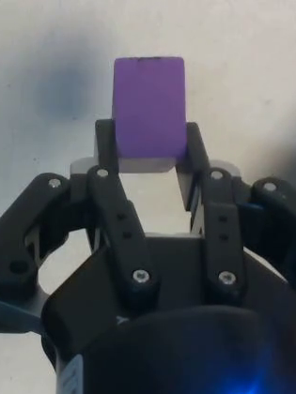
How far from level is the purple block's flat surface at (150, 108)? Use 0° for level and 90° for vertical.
43°
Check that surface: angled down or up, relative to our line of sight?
up
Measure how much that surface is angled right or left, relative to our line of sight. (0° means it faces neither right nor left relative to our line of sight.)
6° right
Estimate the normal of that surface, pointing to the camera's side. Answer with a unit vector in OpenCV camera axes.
x=0.09, y=-0.10, z=-0.99
